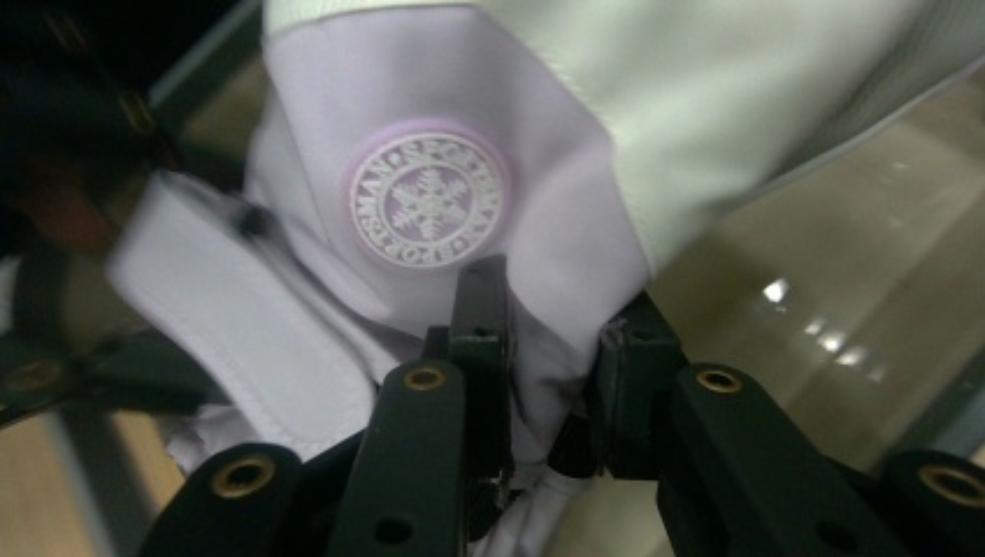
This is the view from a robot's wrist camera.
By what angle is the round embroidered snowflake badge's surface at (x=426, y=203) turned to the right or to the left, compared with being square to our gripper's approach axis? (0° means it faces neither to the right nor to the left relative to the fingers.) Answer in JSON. {"direction": "none", "degrees": 0}
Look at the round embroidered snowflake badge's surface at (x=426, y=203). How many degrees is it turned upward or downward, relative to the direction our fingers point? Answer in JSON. {"direction": "down", "degrees": 2}
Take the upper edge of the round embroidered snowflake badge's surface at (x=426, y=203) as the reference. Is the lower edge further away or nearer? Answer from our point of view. Further away
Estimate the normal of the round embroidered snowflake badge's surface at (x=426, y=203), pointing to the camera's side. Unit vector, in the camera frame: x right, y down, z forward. (0.00, 0.33, -0.94)
